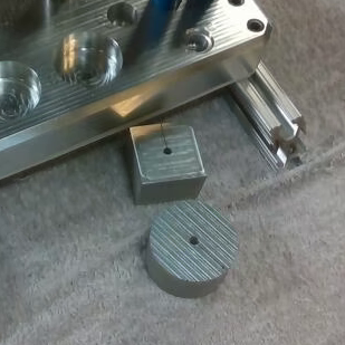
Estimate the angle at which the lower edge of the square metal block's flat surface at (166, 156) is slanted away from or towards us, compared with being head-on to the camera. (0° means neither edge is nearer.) towards by 31 deg
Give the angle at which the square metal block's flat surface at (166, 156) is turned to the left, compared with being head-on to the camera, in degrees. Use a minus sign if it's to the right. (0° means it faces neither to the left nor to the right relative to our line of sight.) -9
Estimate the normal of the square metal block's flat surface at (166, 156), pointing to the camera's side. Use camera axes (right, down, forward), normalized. (0.13, -0.49, -0.86)
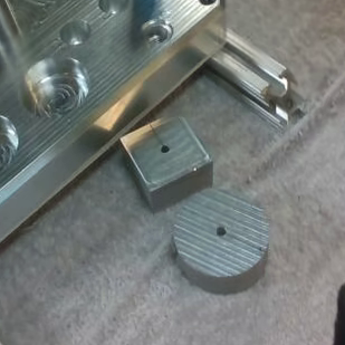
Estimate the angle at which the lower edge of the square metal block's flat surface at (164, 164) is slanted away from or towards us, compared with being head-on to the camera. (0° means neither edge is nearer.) towards by 28 deg
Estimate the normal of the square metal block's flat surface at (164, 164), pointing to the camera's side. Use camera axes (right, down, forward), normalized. (-0.09, -0.46, -0.88)
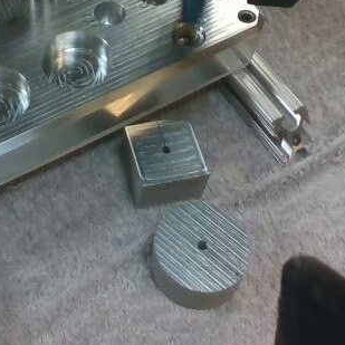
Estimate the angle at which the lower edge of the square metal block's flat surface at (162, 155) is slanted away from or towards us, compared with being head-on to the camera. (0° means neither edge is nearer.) towards by 29 deg
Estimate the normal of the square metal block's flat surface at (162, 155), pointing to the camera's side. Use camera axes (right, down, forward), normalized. (0.10, -0.46, -0.88)
